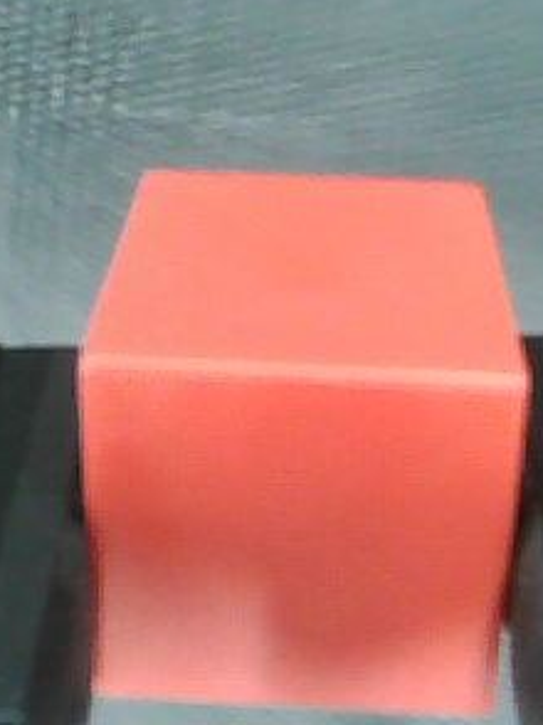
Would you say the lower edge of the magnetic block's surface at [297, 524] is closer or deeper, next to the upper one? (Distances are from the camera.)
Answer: deeper
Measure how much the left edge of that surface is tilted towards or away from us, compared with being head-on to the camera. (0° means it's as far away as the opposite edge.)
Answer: towards by 2°
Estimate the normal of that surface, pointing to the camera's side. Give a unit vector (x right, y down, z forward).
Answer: (0.01, 0.53, -0.84)
